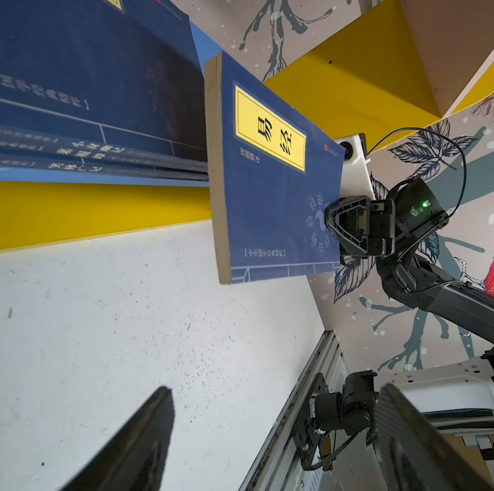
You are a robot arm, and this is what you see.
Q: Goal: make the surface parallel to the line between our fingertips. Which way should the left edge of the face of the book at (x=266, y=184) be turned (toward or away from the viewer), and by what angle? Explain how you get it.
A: Normal (right, down, forward): x=0.77, y=-0.02, z=-0.64
Line between the fingertips: x=1.00, y=0.00, z=-0.09
Result: Turn it away from the viewer by 55°
